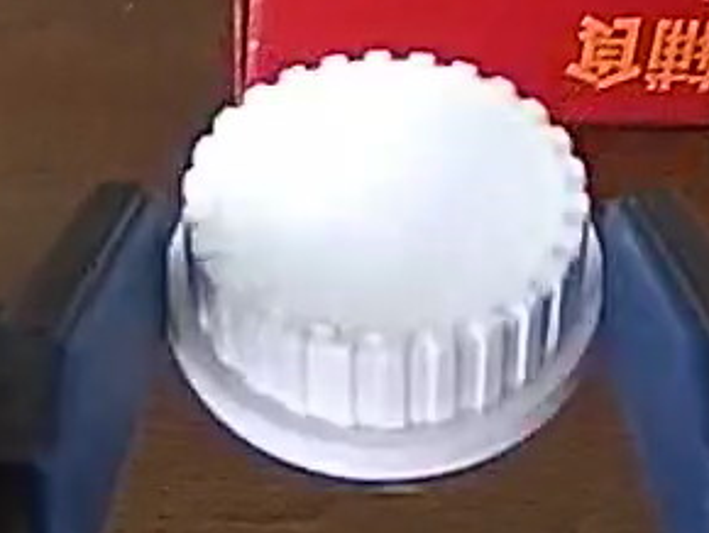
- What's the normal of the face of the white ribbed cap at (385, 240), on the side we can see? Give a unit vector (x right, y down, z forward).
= (-0.06, -0.56, -0.83)
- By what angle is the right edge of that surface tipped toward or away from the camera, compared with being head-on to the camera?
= 3 deg toward the camera.
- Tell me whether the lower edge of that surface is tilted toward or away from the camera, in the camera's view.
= Toward the camera.
